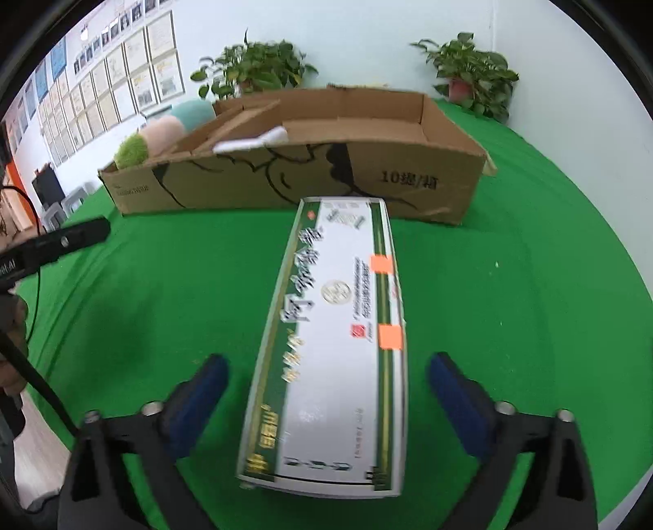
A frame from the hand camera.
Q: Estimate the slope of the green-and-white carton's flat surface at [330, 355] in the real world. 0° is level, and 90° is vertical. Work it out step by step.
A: Normal (right, down, forward): (-0.05, -0.69, -0.72)
Up: (-0.04, -0.68, -0.73)
Result: 1 degree
